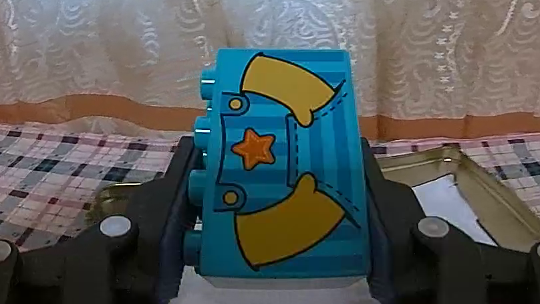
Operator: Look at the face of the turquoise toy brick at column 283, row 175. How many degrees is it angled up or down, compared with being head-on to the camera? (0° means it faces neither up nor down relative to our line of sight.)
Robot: 21° up
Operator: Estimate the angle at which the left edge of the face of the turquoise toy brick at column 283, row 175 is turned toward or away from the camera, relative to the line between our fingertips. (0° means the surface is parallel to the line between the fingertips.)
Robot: 1° toward
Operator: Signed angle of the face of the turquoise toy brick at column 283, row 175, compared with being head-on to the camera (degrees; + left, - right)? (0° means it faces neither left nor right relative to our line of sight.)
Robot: -2
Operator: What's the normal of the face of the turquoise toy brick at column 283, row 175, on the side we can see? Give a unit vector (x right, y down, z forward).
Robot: (0.01, -0.41, -0.91)
